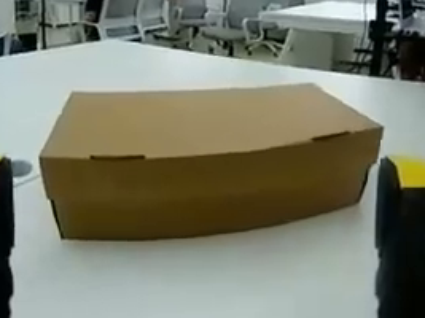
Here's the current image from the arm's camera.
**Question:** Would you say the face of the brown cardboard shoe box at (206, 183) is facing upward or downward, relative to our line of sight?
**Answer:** down

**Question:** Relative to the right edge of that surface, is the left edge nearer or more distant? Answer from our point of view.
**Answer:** nearer

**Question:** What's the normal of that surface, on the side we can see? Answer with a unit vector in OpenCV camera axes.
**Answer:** x=0.21, y=0.55, z=-0.81

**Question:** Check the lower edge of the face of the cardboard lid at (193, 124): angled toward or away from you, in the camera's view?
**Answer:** toward

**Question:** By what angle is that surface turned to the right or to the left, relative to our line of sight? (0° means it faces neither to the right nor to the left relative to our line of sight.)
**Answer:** right by 2 degrees

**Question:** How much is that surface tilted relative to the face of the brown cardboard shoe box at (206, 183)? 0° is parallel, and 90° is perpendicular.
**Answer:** 86 degrees

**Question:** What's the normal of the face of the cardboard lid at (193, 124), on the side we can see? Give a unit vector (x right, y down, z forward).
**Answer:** x=0.03, y=-0.86, z=-0.50

